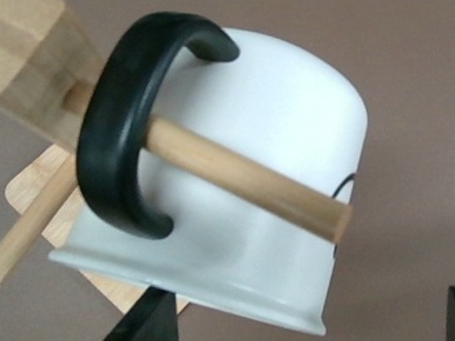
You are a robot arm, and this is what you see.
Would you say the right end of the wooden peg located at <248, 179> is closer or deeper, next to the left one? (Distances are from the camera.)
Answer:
Closer
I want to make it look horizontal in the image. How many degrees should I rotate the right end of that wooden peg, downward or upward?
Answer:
Turn it 25 degrees upward
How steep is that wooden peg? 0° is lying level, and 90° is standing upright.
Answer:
17 degrees
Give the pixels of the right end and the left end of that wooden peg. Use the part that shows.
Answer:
<347, 226> and <145, 130>
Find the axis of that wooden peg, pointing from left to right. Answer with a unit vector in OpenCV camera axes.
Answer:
[0.84, 0.41, -0.35]
